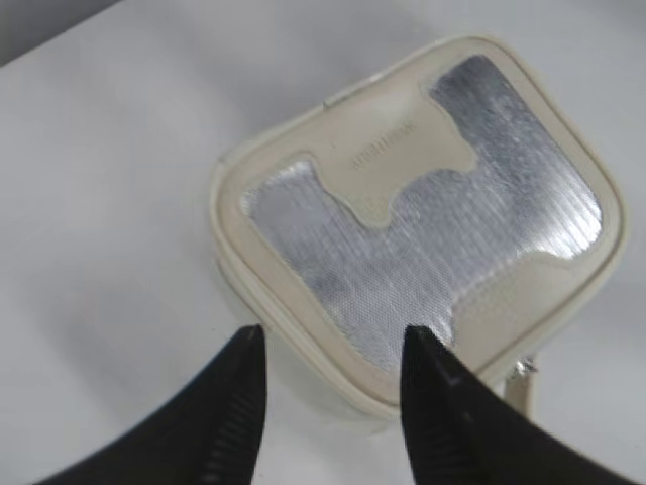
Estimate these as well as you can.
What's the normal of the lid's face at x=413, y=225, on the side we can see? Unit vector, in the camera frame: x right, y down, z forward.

(0.09, -0.31, -0.95)

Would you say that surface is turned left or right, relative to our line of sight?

Right.

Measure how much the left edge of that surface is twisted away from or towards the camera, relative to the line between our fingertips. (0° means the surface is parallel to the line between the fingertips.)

5 degrees towards the camera.

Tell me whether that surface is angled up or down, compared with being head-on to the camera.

Up.

